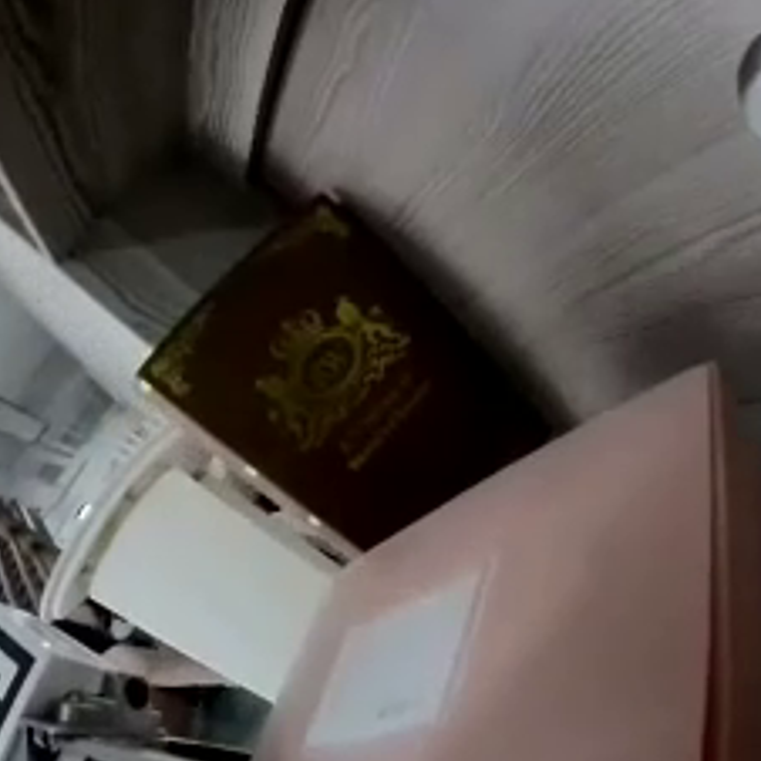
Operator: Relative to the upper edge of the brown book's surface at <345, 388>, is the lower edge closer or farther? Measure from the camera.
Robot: Closer
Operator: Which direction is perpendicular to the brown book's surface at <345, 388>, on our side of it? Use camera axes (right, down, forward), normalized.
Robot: (0.23, -0.19, -0.95)
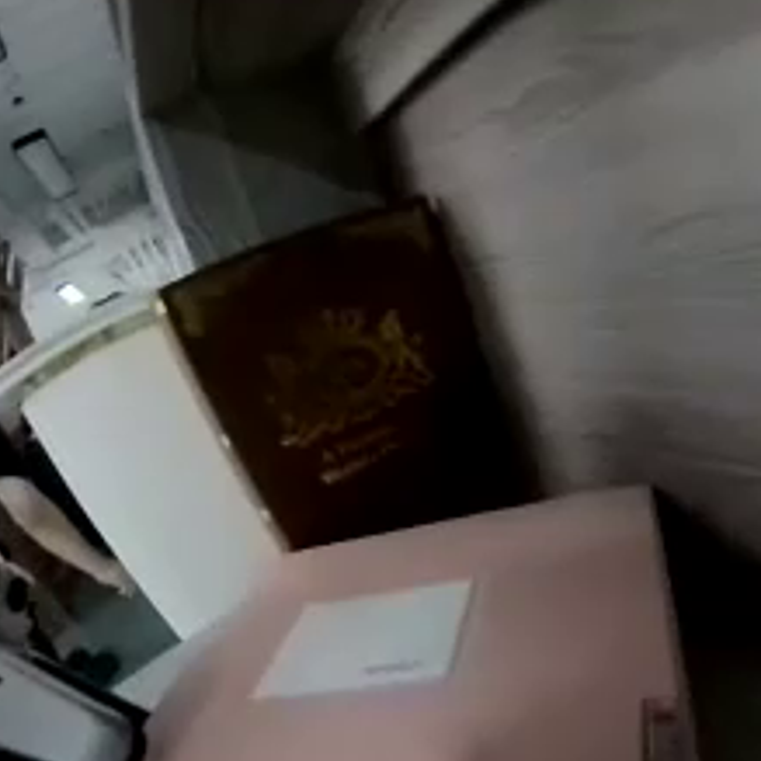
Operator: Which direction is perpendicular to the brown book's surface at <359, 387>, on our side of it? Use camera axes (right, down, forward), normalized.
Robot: (0.26, 0.05, -0.96)
